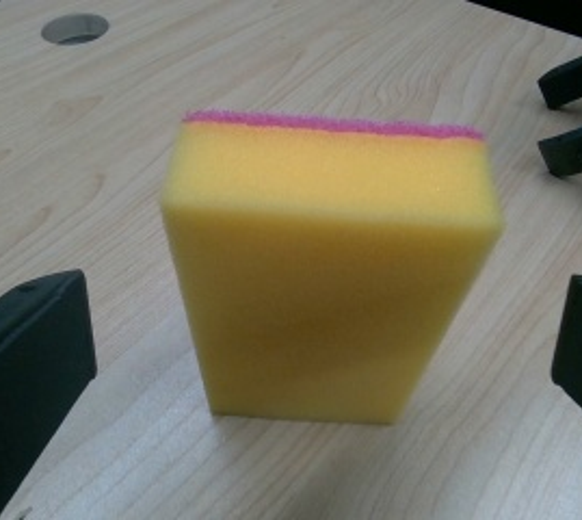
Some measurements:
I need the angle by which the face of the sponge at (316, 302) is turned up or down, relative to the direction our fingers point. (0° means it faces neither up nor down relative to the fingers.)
33 deg down
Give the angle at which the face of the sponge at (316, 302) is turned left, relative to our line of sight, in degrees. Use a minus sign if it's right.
0
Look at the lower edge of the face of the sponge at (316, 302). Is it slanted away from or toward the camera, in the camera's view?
away
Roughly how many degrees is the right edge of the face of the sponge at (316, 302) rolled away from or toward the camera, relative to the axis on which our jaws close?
3 deg toward
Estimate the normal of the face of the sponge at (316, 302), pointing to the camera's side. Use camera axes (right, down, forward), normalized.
(-0.04, 0.77, -0.64)
